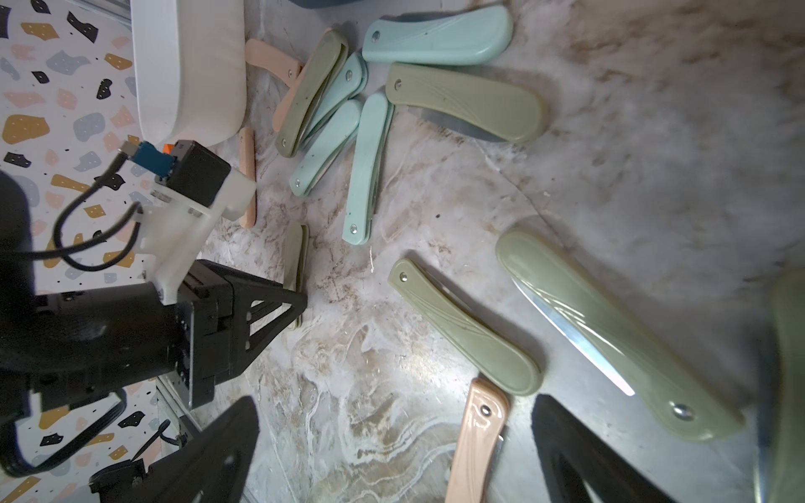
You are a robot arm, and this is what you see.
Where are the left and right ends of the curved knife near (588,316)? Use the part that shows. (502,235) and (721,441)
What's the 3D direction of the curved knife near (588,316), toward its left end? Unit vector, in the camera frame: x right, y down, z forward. [-0.62, -0.69, 0.38]
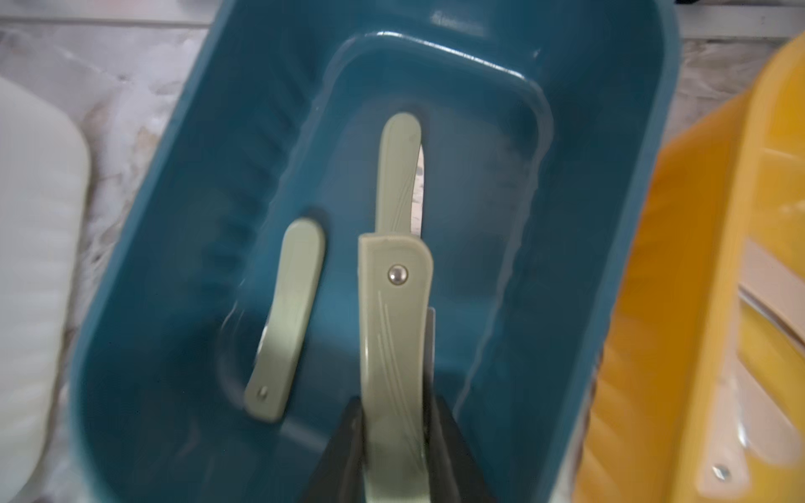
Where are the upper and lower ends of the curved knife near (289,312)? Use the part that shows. (312,220) and (262,422)
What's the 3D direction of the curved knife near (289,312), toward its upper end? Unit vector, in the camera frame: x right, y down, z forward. [0.23, -0.97, 0.07]
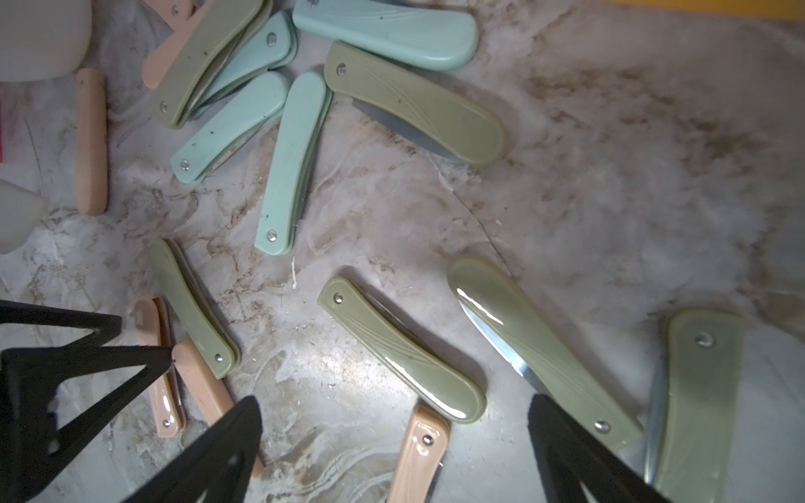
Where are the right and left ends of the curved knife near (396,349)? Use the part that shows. (478,420) and (324,286)
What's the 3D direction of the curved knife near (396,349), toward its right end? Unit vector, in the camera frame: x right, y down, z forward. [0.80, 0.56, -0.21]
